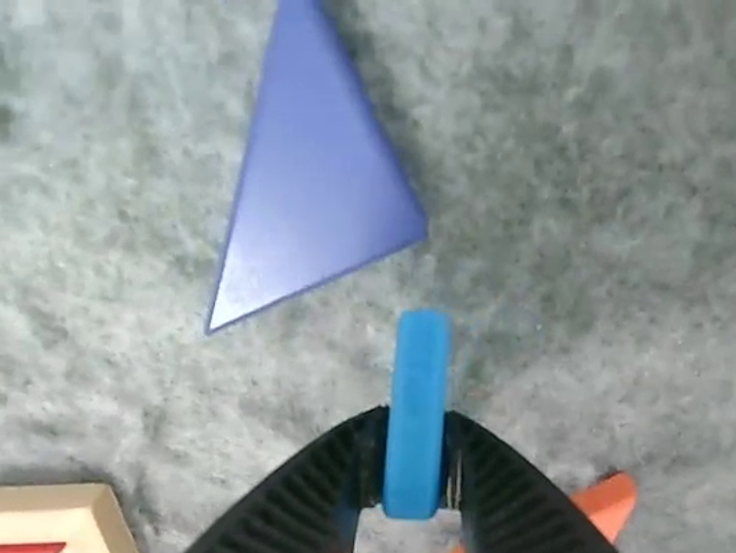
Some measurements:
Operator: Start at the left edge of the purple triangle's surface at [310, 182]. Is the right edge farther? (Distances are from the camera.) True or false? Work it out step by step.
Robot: Normal (right, down, forward): (-0.15, 0.34, -0.93)
Result: false
